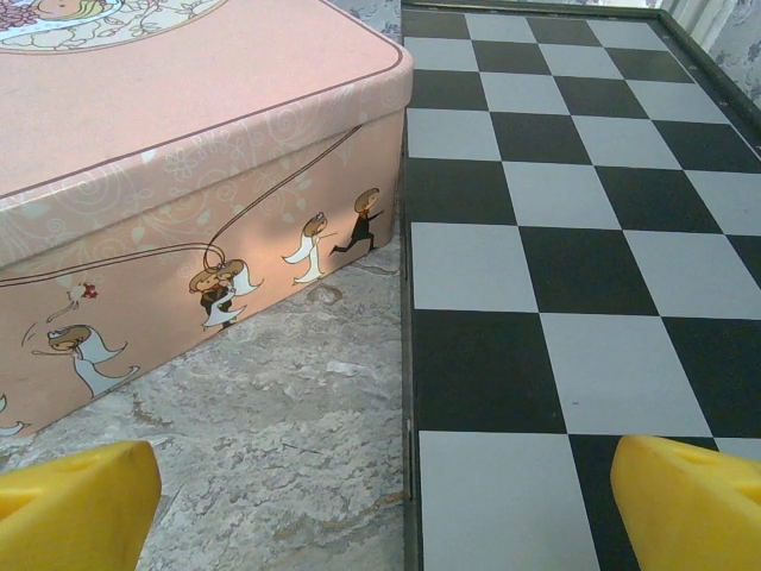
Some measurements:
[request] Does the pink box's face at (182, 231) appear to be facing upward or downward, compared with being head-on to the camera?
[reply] Down.
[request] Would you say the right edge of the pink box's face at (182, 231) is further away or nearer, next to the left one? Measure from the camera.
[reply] Further away.
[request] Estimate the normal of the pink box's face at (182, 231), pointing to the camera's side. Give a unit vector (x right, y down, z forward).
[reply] x=0.61, y=0.64, z=-0.46
